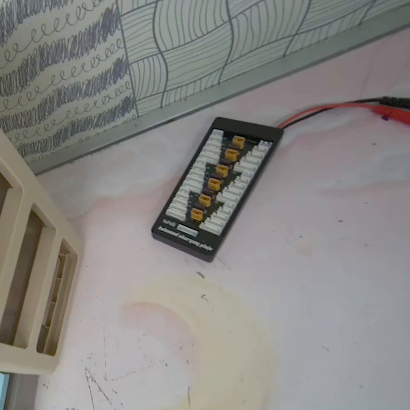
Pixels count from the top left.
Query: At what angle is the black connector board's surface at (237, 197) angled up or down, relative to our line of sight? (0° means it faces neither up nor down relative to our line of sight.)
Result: Up by 28 degrees
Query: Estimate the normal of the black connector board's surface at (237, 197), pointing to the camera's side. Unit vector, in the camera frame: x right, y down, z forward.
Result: (0.02, -0.46, -0.89)
